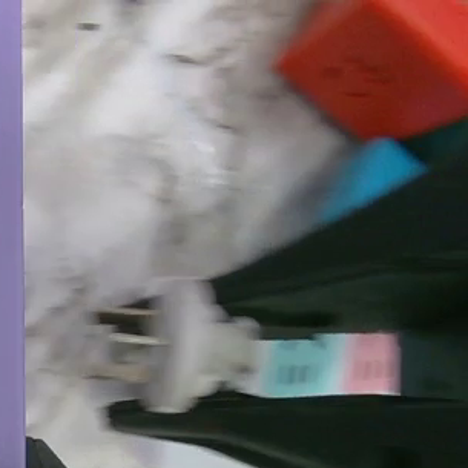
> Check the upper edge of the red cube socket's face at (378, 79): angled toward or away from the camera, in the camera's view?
toward the camera
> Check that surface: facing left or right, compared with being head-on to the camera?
left
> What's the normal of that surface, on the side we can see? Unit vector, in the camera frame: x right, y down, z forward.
[-0.49, 0.80, -0.34]
